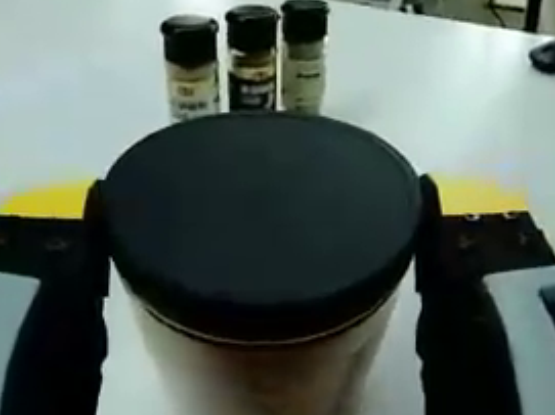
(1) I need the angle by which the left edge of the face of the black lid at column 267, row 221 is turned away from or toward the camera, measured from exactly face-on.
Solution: toward by 1 deg
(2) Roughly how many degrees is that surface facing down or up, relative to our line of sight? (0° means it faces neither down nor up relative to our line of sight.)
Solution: up by 44 deg
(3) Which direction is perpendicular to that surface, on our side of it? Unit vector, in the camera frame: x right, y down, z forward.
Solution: [0.02, -0.72, -0.69]
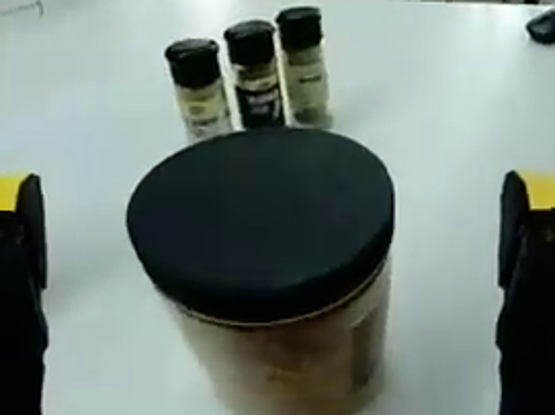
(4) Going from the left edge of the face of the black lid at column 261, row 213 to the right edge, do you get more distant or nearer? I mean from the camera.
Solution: nearer
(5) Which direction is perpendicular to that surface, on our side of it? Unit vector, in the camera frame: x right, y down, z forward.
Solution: [-0.11, -0.74, -0.66]
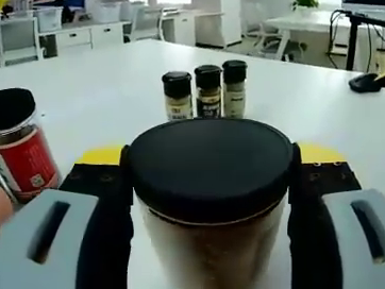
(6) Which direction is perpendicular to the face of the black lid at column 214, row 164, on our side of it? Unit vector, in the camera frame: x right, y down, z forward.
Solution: [-0.03, -0.84, -0.54]
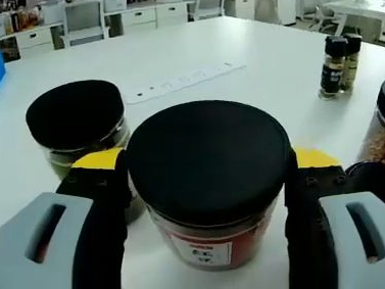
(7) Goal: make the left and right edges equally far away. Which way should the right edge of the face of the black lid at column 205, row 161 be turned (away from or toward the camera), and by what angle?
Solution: turn it away from the camera by 4 deg
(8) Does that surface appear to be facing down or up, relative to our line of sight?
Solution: up
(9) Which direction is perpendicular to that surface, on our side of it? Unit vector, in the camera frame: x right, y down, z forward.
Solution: [-0.08, -0.70, -0.71]
